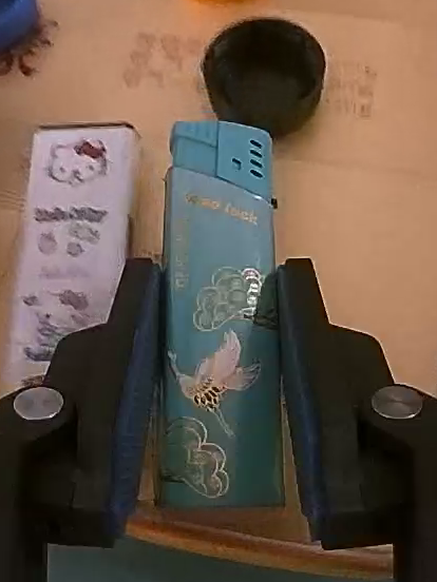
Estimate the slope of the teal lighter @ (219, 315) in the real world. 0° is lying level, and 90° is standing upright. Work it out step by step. Ends: upper (218, 121); lower (221, 507)
Axis, lower to upper (right, down, forward): [-0.01, -0.92, 0.39]
Up: [-0.08, -0.36, -0.93]
Result: 2°
